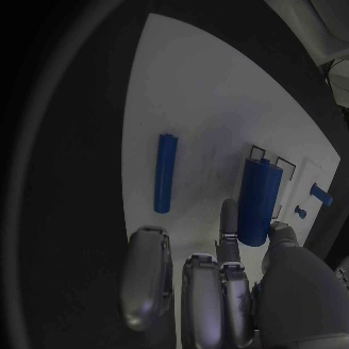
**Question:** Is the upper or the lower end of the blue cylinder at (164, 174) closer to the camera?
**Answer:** Upper.

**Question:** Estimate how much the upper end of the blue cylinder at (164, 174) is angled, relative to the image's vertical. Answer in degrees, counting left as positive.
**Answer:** -5

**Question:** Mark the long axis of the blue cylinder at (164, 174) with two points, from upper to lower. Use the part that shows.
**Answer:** (169, 134) and (162, 213)

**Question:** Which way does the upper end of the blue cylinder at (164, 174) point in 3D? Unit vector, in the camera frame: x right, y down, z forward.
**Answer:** (0.12, -0.96, -0.25)

